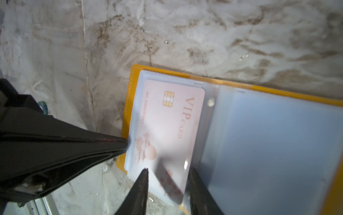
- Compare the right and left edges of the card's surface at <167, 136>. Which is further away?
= Left.
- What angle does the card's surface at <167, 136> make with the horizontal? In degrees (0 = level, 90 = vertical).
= 1°.
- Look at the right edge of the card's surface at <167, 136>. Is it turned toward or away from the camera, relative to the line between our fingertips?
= Toward.
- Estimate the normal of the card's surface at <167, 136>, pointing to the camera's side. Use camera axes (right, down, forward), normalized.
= (-0.40, 0.00, -0.92)
